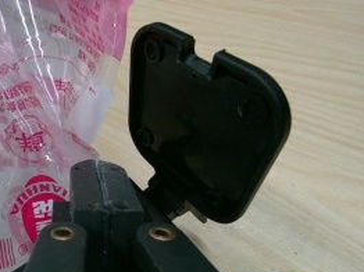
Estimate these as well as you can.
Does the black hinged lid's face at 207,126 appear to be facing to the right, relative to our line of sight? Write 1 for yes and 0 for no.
0
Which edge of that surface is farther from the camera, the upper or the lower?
lower
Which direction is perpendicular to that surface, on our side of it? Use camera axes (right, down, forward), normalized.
x=-0.75, y=0.38, z=-0.54
